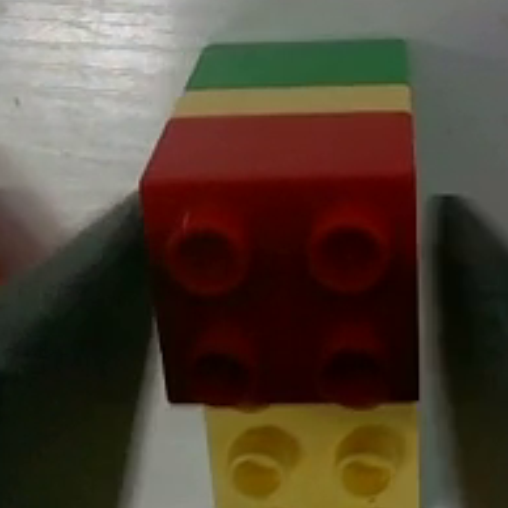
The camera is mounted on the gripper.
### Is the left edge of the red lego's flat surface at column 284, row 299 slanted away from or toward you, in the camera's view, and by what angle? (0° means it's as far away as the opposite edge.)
7 degrees away from me

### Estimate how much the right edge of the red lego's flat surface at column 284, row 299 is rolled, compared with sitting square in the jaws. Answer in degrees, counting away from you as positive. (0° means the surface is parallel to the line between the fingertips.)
-3

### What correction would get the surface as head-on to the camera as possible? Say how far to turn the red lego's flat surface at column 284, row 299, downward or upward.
Turn it 31 degrees upward

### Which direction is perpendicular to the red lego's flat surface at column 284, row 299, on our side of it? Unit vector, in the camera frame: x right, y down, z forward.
x=-0.13, y=0.47, z=-0.87

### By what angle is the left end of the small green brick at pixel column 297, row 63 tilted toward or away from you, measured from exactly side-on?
5 degrees away from me

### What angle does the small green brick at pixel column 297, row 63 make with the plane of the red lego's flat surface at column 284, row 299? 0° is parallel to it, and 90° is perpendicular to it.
2 degrees

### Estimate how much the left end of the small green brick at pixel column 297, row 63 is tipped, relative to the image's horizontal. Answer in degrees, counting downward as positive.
3

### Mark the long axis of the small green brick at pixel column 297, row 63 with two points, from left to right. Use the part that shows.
column 186, row 69 and column 407, row 58

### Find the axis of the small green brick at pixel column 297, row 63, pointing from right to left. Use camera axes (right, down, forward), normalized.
x=-0.99, y=0.03, z=0.13

